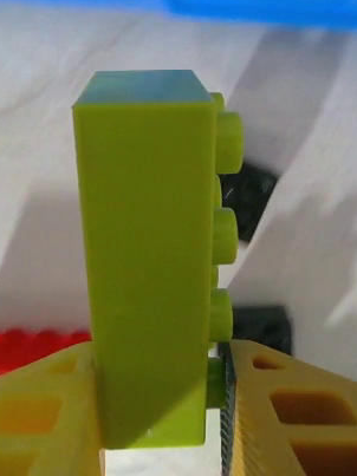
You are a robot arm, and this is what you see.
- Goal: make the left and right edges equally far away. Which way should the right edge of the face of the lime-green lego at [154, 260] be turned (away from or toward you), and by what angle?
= turn it 2 deg toward me
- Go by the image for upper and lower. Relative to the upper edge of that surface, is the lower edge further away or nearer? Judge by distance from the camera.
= further away
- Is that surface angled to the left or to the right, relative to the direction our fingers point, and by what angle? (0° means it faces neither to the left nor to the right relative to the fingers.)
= 2 deg right
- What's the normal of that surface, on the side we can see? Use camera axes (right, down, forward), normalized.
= (0.07, 0.43, -0.90)
